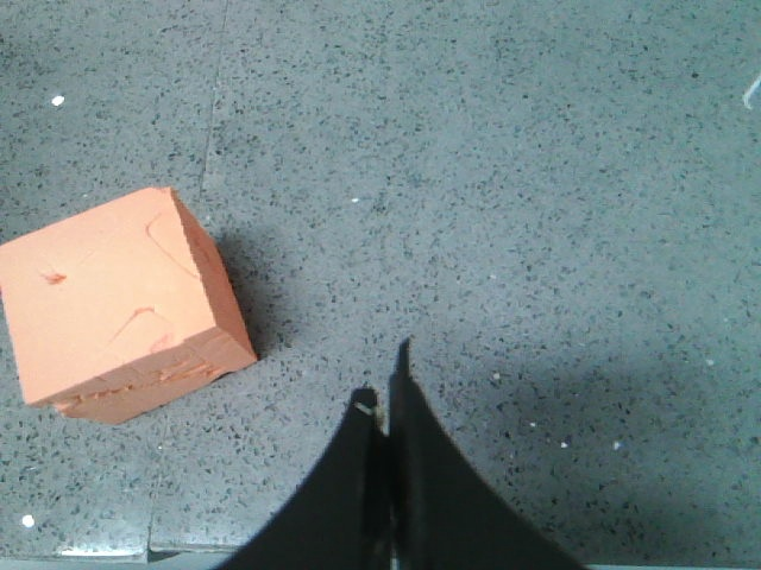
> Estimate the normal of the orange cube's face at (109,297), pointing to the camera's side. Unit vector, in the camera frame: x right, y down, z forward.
[-0.03, -0.33, -0.94]
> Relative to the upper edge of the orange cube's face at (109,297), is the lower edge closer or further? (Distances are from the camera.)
Closer.
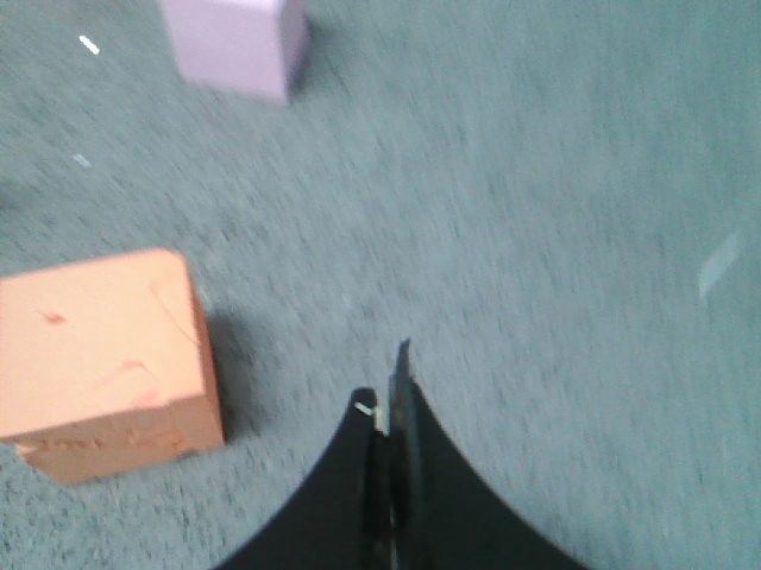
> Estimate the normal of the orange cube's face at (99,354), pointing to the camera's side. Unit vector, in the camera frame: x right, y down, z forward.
[0.11, -0.51, -0.85]
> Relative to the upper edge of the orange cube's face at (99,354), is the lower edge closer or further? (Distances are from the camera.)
Closer.
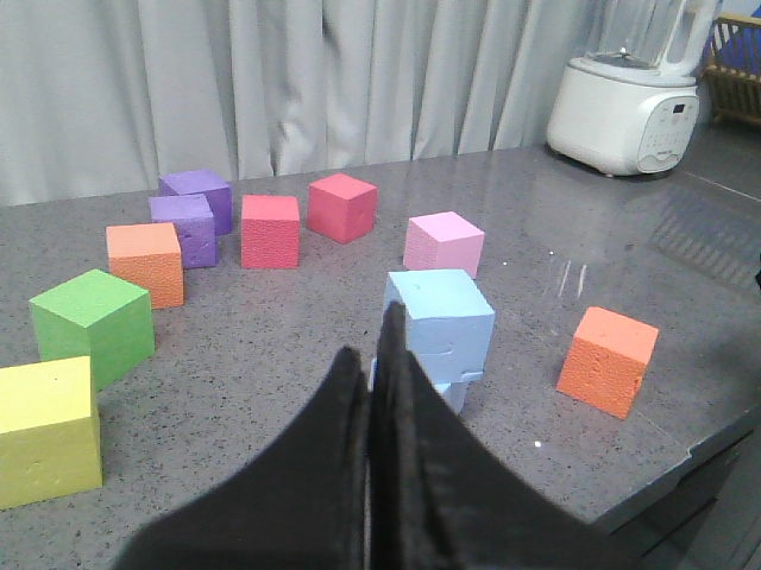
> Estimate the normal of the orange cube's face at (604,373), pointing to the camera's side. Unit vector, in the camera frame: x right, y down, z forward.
[-0.53, 0.39, -0.76]
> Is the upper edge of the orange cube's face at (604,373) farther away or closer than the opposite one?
Closer.
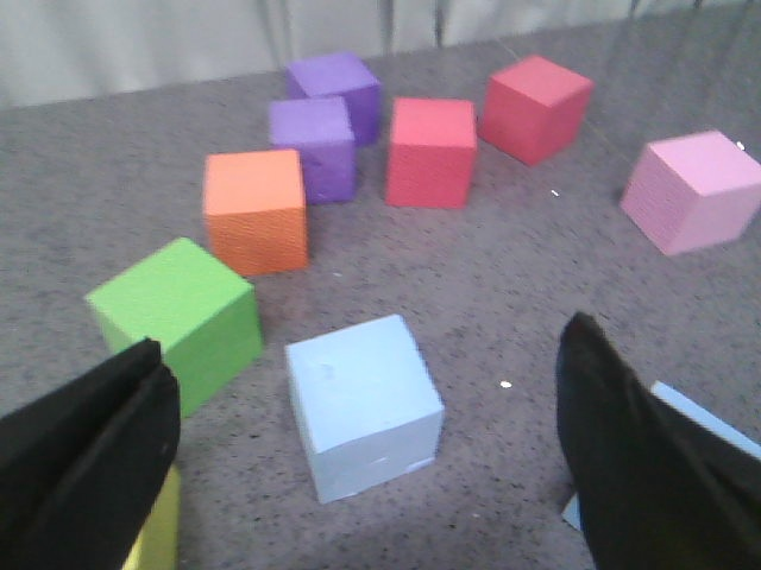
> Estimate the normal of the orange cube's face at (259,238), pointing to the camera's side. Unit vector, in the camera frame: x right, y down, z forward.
[0.20, 0.77, -0.61]
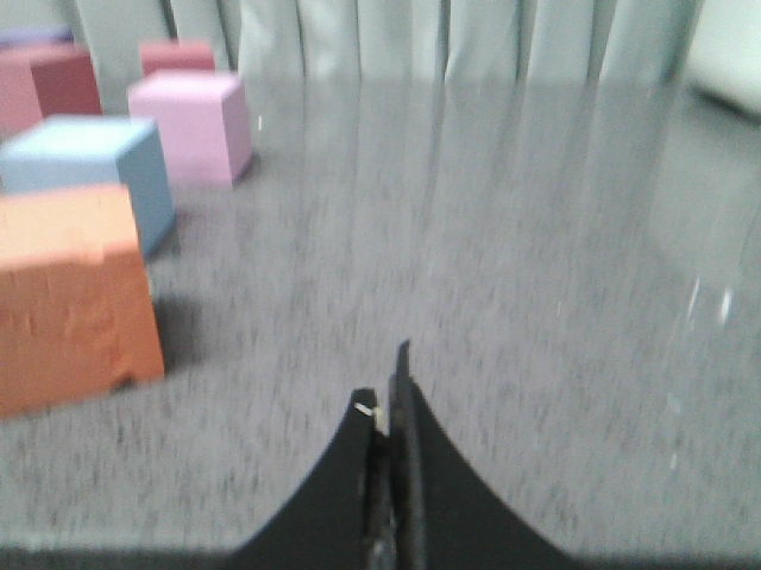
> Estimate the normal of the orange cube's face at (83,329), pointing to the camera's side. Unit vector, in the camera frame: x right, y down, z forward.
[0.43, 0.44, -0.79]
